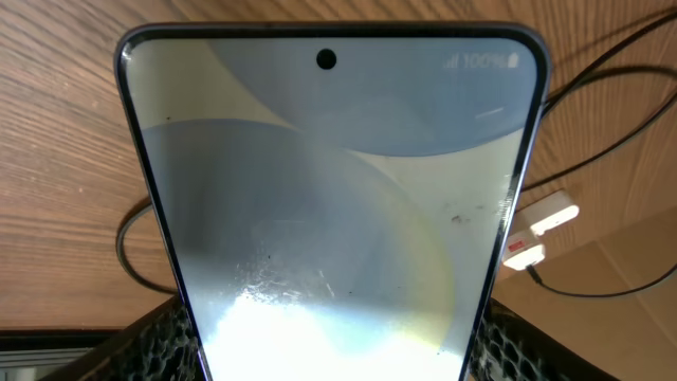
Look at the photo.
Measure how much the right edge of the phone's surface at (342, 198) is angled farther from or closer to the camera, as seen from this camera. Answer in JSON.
{"direction": "closer", "degrees": 3}
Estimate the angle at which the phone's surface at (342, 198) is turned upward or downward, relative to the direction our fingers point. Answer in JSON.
{"direction": "down", "degrees": 3}
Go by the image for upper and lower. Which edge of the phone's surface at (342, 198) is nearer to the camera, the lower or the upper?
upper
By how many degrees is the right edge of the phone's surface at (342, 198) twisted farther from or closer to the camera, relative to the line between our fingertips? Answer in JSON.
{"direction": "closer", "degrees": 3}
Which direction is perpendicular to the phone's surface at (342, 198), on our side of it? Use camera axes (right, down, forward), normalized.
[-0.05, 0.48, -0.87]
